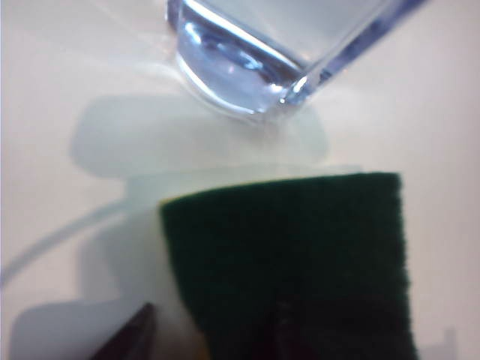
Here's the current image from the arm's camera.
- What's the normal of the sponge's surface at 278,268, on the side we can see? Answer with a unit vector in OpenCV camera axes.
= (0.17, -0.02, -0.99)
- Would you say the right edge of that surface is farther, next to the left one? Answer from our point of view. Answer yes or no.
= yes
